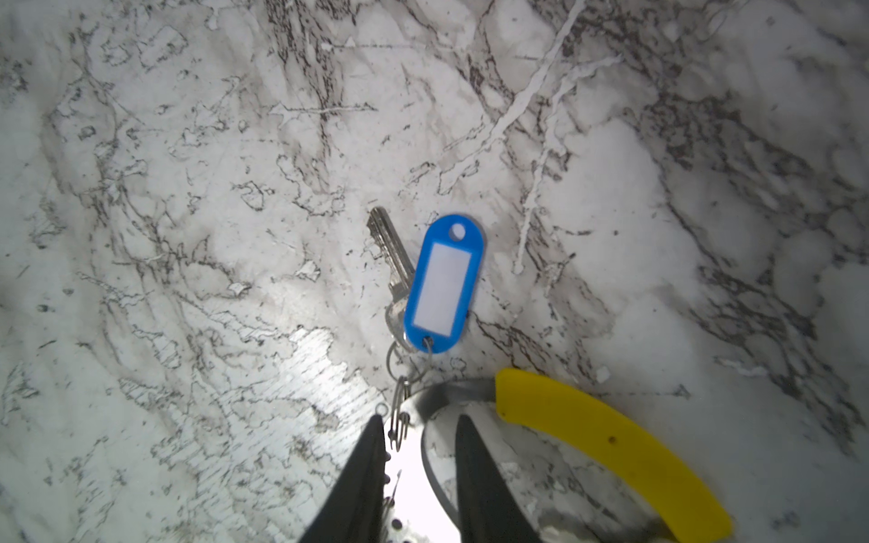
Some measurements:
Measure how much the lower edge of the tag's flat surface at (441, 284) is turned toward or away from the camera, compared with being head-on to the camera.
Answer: Away from the camera by 3°.
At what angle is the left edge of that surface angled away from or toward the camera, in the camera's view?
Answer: Away from the camera by 4°.
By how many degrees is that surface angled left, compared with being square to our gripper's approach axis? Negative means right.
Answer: 9
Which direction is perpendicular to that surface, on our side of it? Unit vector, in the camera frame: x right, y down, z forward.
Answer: [-0.09, 0.02, -1.00]
